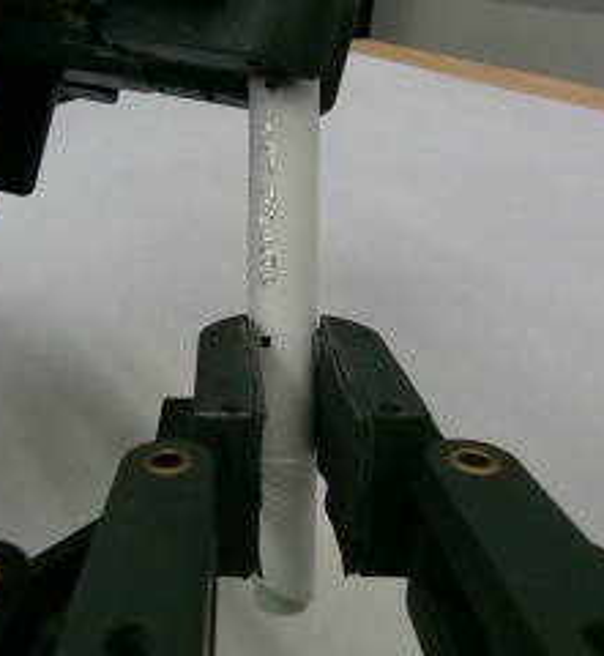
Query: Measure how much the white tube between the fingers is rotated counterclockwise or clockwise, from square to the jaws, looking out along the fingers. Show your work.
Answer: Ends: upper (284, 79); lower (290, 611)
Axis, lower to upper (right, down, forward): [-0.01, -1.00, 0.08]
Fingers: [-0.12, -0.31, 0.94]
Result: Counterclockwise by 1°
